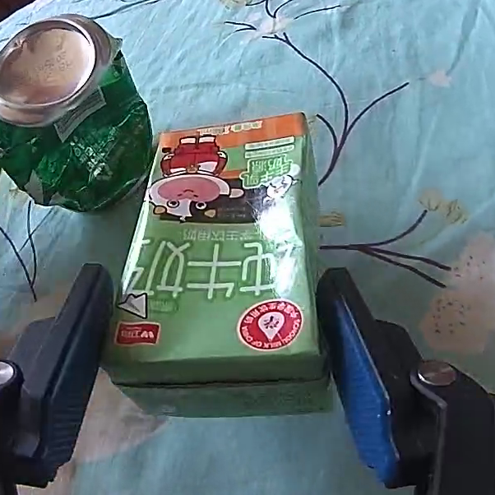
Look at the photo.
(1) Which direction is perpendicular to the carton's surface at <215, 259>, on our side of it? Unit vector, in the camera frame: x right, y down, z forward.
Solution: x=-0.16, y=-0.59, z=-0.79
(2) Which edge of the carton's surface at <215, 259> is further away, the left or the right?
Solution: left
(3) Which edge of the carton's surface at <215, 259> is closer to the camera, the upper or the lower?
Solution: lower
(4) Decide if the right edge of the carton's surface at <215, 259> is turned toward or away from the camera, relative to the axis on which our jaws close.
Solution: toward
